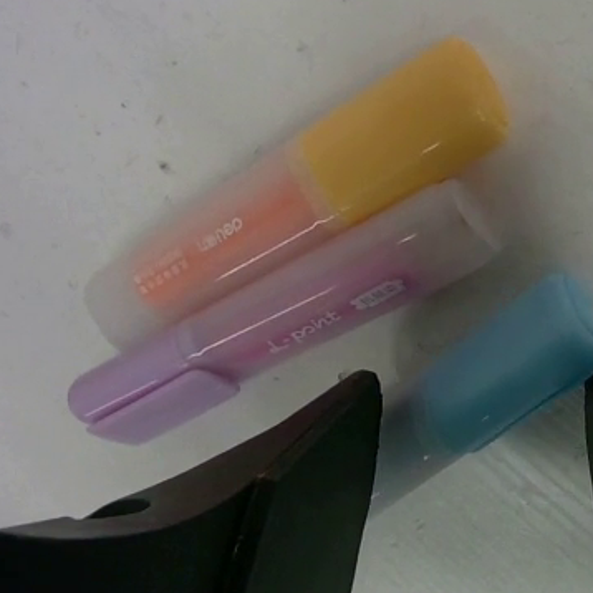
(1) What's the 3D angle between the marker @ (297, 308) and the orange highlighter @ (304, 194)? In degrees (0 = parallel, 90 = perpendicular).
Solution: 7 degrees
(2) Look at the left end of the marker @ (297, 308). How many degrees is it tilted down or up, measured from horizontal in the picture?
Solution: 29 degrees down
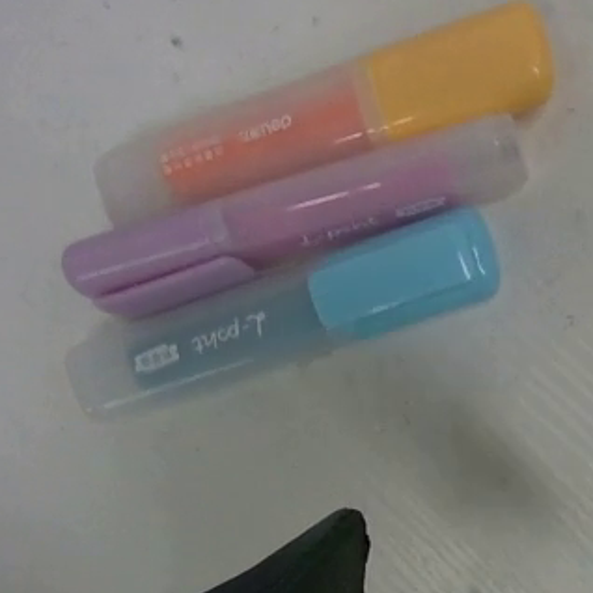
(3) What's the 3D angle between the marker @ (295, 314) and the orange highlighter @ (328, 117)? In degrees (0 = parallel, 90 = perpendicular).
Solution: 3 degrees
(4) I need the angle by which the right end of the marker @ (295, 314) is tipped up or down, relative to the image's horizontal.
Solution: 19 degrees up
